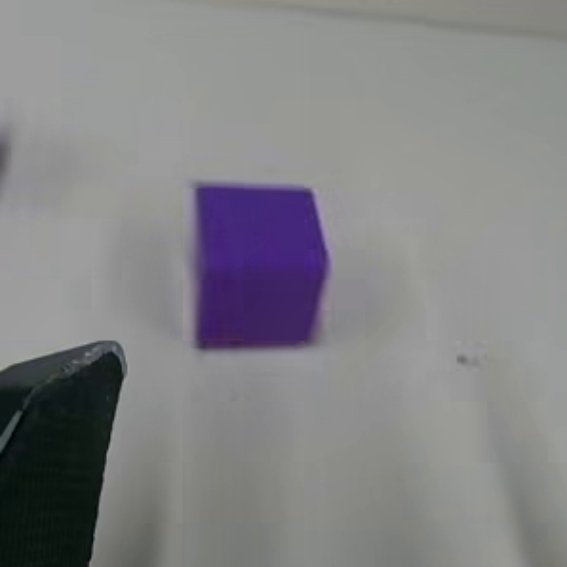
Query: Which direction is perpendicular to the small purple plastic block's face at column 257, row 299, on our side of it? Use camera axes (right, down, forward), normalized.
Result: x=0.13, y=0.67, z=-0.73
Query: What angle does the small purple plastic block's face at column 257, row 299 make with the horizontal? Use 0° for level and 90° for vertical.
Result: 89°
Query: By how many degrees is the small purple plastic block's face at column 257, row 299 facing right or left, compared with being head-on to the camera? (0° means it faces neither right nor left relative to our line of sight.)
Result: Right by 8°
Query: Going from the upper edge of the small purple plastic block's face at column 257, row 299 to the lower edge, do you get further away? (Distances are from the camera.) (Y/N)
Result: Y
